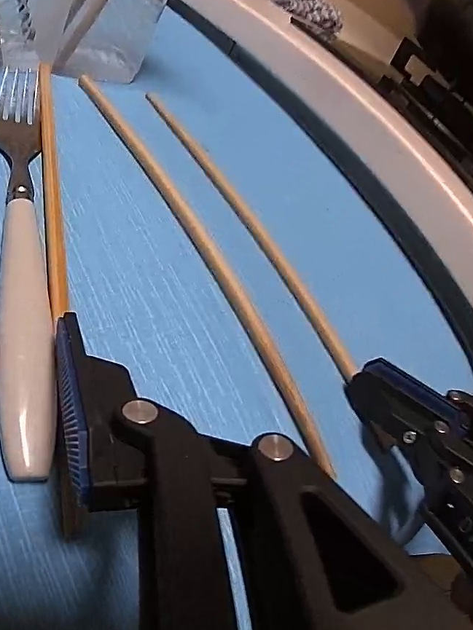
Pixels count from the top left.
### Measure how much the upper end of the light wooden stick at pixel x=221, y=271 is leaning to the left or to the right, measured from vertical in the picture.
left by 32°

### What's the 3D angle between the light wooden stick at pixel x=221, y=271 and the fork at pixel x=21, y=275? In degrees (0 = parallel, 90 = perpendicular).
17°

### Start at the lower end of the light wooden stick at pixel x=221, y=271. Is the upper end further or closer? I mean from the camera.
further

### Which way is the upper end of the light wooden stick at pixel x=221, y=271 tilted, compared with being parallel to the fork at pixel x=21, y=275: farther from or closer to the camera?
closer

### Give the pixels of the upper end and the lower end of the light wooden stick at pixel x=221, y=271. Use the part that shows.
x=83, y=76 and x=333, y=477

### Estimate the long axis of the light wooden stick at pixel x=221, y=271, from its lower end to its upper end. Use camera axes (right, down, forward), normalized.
x=-0.51, y=-0.82, z=0.25

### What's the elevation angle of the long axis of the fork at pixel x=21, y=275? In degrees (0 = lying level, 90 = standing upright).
3°

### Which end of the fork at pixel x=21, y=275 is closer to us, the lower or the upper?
lower

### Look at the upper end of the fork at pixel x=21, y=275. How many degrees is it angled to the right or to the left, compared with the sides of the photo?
left by 2°

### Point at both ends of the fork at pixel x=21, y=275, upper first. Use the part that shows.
x=14, y=69 and x=29, y=480

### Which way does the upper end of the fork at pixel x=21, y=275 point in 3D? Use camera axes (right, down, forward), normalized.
x=-0.33, y=-0.82, z=0.48

